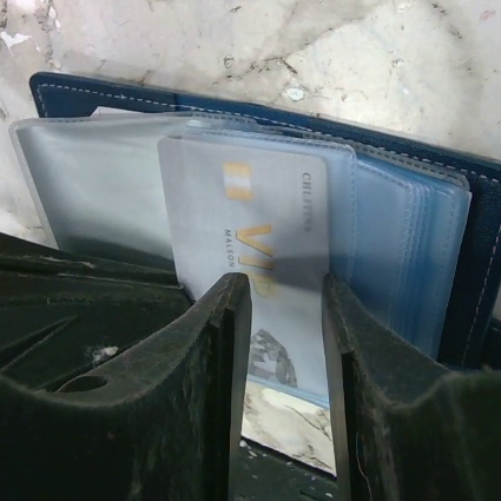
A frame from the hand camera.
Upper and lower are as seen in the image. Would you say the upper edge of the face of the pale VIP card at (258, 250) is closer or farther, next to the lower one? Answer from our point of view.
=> Closer
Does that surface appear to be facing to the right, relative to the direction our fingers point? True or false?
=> False
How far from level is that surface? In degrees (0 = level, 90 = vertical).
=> 10 degrees
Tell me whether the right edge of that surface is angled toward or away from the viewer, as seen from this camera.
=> Toward
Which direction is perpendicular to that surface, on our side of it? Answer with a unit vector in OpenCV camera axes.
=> [-0.45, 0.51, -0.74]
